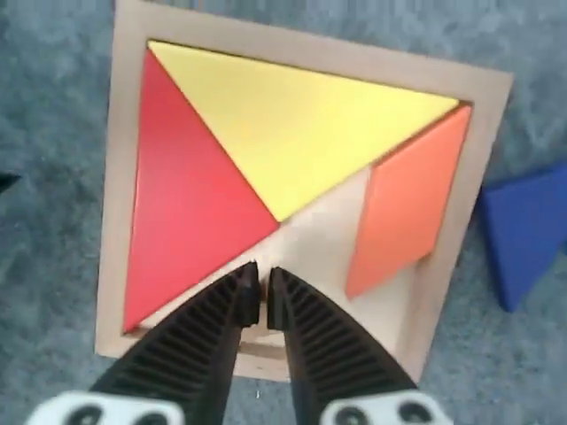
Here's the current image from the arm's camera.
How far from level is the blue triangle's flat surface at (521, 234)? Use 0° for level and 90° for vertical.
1 degree

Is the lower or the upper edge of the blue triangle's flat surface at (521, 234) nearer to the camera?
the upper edge

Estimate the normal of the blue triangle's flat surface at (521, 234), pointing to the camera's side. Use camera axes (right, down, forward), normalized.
(0.01, 0.25, -0.97)

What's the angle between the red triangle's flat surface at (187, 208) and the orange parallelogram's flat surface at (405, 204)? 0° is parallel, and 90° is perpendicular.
1 degree

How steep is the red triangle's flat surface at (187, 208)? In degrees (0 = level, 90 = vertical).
1 degree

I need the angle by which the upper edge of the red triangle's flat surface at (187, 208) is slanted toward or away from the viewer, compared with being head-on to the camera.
16 degrees toward the viewer

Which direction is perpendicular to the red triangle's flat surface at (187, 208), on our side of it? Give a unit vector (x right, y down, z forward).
(0.00, 0.27, -0.96)

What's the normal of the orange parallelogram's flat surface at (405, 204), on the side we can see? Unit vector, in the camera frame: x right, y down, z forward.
(0.00, 0.28, -0.96)

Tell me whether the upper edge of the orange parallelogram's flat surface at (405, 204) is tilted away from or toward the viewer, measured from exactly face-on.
toward the viewer

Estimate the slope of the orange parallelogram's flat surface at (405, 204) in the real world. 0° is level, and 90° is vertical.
2 degrees

